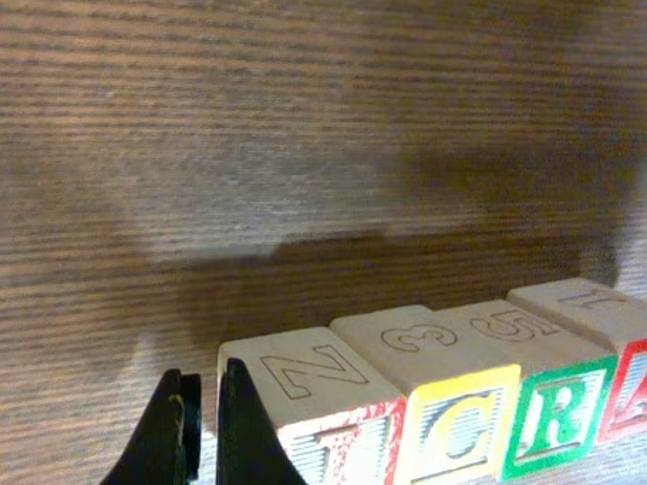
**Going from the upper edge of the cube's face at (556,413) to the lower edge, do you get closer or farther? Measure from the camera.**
Farther.

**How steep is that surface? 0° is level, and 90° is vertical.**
0°.

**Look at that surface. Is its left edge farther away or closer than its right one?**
Closer.

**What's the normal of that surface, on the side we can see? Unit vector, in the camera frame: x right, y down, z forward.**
(0.52, 0.29, -0.80)

